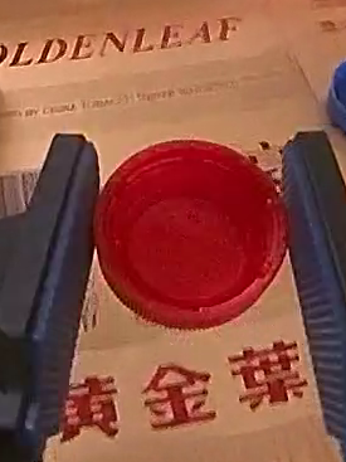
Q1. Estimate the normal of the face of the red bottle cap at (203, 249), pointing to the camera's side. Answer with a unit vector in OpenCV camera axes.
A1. [0.08, 0.05, -1.00]

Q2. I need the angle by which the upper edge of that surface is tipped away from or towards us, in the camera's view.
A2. Towards by 4°

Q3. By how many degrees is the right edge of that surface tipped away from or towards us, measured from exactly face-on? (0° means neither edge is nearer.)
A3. Away by 7°

